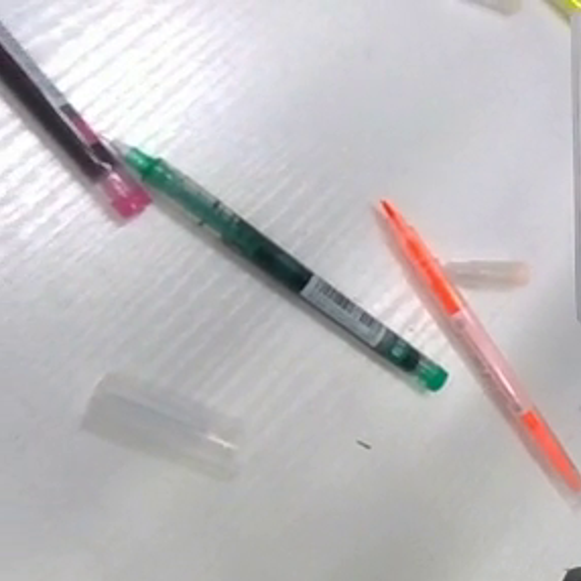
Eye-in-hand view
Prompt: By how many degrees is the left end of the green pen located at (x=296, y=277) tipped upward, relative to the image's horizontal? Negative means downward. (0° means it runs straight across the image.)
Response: 37

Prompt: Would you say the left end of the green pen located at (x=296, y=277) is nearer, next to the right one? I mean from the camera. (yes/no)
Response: yes

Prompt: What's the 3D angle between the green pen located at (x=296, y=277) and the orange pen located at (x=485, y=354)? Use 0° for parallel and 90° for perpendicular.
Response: 17 degrees

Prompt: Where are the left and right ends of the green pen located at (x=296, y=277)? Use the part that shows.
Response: (x=117, y=144) and (x=442, y=385)

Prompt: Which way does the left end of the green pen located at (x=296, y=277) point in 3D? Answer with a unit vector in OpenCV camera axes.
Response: x=-0.79, y=-0.59, z=-0.15

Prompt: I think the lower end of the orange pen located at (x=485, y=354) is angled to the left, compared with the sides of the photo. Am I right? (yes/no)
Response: no

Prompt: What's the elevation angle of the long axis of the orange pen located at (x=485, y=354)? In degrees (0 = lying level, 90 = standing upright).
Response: 1 degree

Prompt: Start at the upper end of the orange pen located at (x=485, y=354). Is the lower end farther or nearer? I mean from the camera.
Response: farther

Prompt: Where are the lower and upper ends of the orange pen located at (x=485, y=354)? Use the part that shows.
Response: (x=577, y=492) and (x=382, y=200)

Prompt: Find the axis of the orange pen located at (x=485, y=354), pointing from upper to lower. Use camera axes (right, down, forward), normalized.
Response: x=0.58, y=0.81, z=0.12

